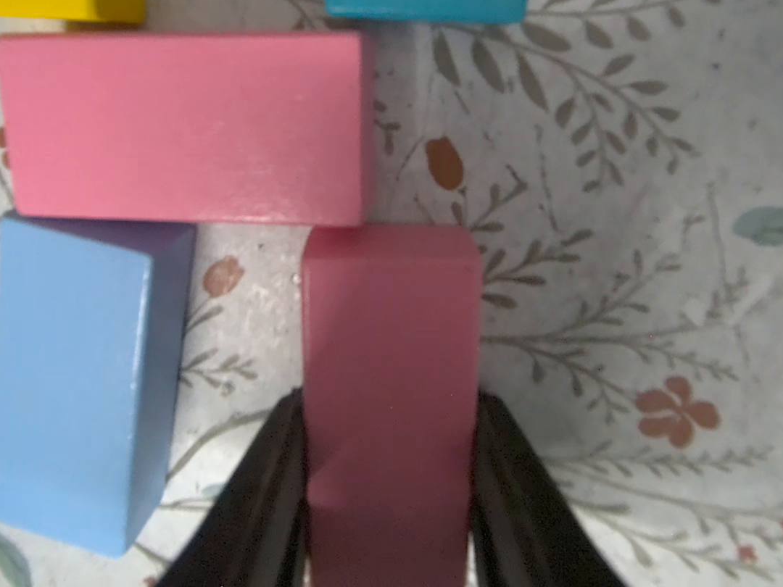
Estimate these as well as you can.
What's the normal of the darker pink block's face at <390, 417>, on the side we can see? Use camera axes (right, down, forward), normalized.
x=-0.05, y=0.43, z=-0.90
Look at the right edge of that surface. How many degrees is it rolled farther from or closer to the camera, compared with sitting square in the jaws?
2 degrees closer to the camera
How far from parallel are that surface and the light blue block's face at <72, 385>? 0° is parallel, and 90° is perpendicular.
3 degrees
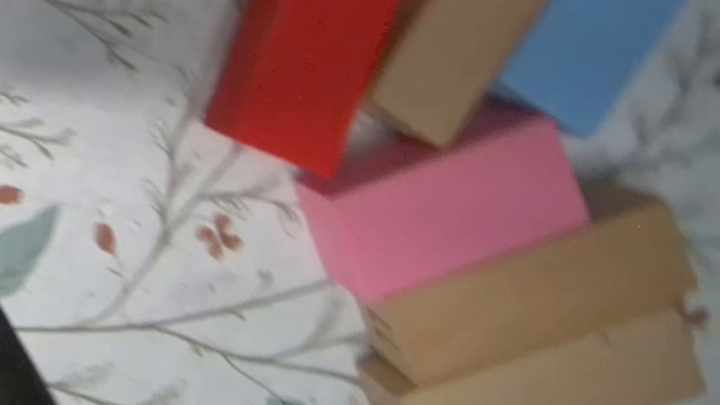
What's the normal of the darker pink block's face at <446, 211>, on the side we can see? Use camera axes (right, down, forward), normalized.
x=0.59, y=0.29, z=-0.75
